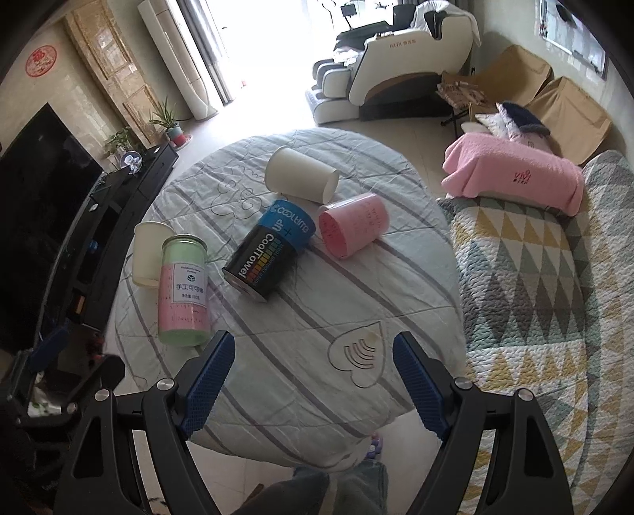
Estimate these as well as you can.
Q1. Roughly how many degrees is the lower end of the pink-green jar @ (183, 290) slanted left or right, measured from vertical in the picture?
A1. 1 deg left.

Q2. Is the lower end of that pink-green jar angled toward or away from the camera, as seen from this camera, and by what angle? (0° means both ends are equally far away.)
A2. 28 deg toward.

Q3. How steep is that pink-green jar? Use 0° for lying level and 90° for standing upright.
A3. 1 deg.

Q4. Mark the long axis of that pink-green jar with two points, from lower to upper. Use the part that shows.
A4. (184, 346) and (187, 233)

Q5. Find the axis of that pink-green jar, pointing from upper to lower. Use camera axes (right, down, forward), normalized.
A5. x=0.22, y=0.83, z=-0.51

